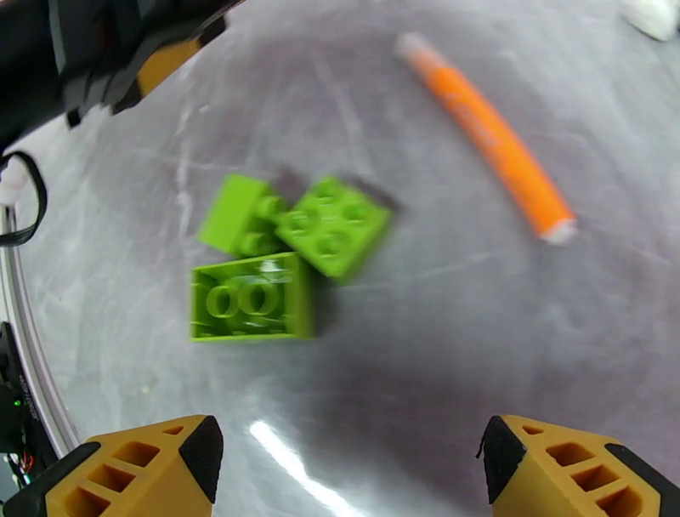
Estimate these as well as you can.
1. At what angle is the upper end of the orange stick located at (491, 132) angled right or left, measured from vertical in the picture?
38° left
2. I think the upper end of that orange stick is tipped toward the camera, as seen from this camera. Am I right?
no
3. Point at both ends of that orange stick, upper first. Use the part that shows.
(401, 34) and (566, 242)
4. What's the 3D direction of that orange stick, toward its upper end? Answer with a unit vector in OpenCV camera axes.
(-0.39, -0.85, 0.35)
